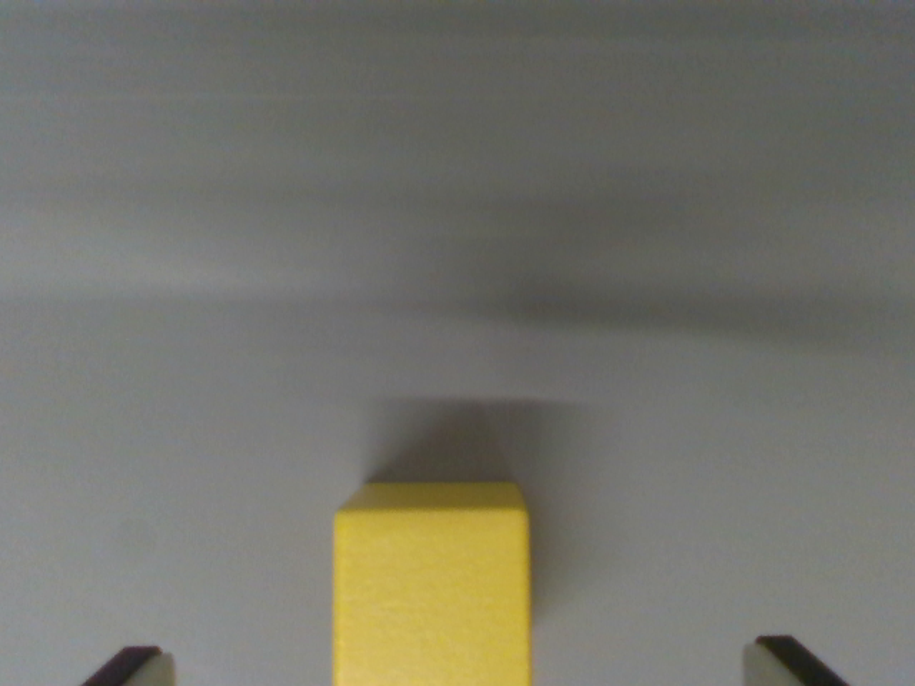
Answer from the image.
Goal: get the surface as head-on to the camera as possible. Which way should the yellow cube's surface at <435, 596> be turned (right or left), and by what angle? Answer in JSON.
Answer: {"turn": "right", "degrees": 2}
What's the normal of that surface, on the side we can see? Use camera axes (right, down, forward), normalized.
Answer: (-0.02, -0.01, -1.00)
